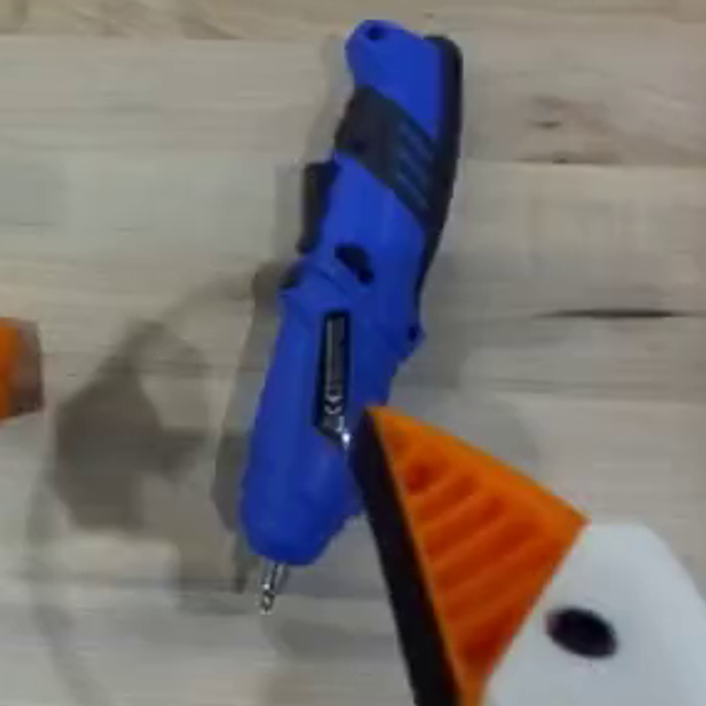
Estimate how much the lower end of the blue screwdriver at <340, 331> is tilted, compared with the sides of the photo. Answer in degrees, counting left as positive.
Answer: 16
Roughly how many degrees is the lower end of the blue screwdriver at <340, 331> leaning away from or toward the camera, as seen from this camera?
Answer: 7 degrees toward.
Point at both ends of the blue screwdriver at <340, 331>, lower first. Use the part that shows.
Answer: <260, 609> and <427, 30>
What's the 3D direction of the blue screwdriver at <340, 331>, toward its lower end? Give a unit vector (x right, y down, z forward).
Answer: [-0.26, 0.96, -0.10]
